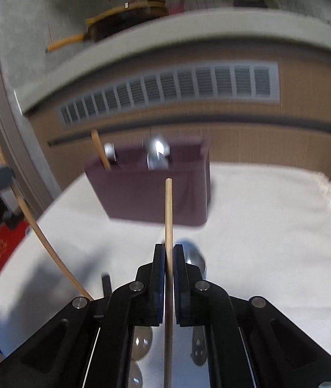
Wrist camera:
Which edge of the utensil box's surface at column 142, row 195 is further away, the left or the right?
the left edge
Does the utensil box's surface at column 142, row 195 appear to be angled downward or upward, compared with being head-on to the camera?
downward
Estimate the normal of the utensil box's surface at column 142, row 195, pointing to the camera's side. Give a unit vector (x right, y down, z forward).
x=-0.29, y=0.62, z=-0.73
